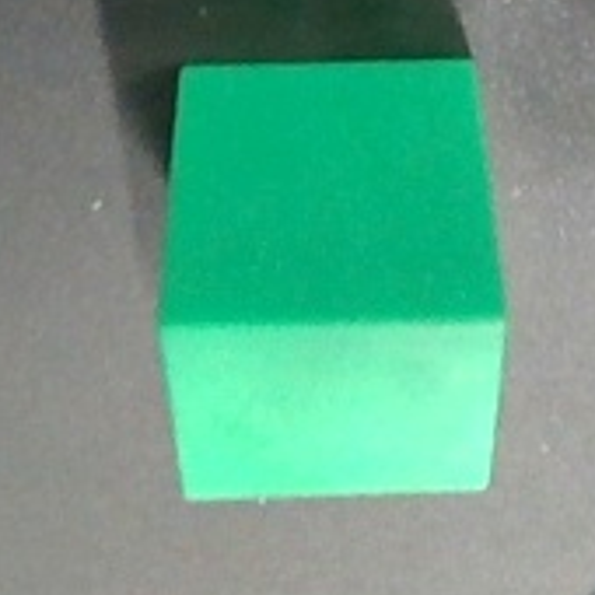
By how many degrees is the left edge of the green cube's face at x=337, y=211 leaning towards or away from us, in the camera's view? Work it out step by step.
Normal (right, down, forward): x=-0.05, y=-0.50, z=-0.87
Result: Away from us by 2 deg
